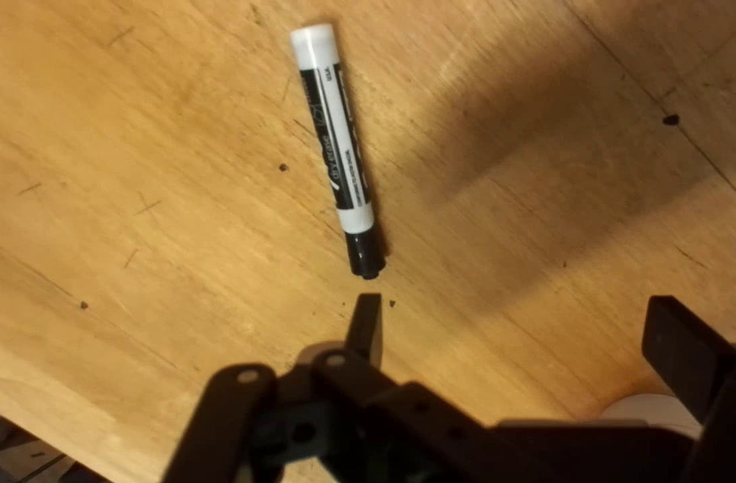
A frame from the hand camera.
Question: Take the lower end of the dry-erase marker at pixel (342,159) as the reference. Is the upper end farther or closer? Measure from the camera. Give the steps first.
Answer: Ends: upper (308,26); lower (372,279)
Axis, lower to upper (right, down, forward): [-0.22, -0.88, -0.43]
Result: Closer

